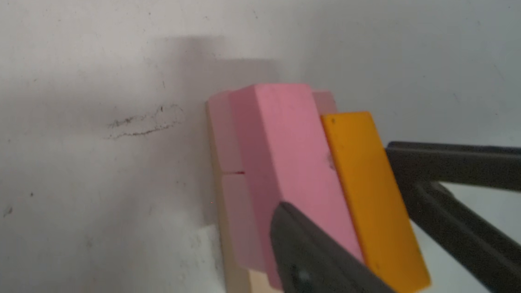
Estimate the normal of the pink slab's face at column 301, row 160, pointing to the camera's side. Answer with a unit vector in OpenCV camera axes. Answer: [0.68, -0.15, -0.71]
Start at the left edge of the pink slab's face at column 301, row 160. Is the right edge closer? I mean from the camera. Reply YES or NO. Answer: NO
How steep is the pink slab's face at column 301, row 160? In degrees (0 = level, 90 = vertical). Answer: 2 deg
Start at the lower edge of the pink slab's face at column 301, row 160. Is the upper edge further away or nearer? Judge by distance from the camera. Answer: further away
